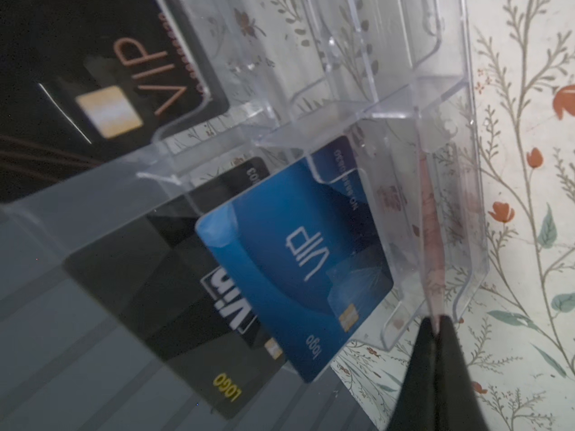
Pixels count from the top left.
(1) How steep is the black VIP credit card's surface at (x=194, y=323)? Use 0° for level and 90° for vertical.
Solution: 68 degrees
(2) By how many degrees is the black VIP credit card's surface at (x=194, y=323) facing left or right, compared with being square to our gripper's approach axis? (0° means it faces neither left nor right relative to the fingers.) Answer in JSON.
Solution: {"direction": "right", "degrees": 43}
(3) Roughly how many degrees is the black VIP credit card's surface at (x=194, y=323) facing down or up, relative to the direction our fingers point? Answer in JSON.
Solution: {"direction": "down", "degrees": 4}
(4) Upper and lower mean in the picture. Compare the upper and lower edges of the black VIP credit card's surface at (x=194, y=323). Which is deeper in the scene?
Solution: Lower
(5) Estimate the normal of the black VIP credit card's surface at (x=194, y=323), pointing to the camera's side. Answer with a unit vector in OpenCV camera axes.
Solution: (0.36, 0.49, -0.79)
